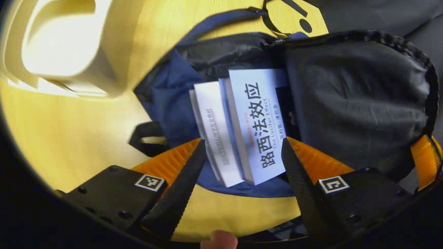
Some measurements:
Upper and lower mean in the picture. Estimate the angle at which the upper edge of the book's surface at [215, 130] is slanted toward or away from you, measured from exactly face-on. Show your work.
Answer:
Normal (right, down, forward): [0.27, 0.13, -0.95]
Result: toward me by 10°
